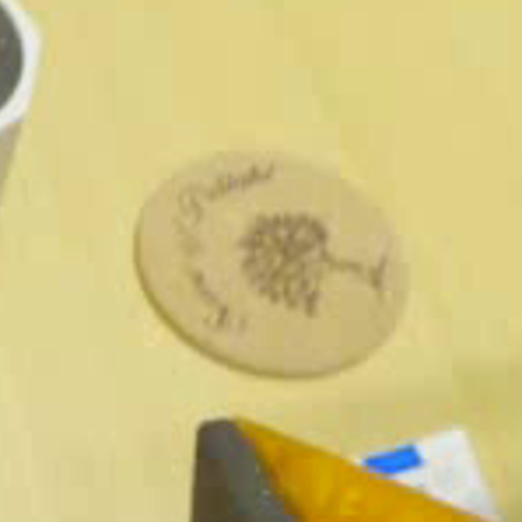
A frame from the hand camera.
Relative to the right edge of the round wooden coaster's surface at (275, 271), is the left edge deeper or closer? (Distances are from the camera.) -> Closer
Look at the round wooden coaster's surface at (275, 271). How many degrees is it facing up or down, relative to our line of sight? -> Up by 34 deg
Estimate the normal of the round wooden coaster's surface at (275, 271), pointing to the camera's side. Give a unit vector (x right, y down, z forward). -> x=0.30, y=-0.54, z=-0.79
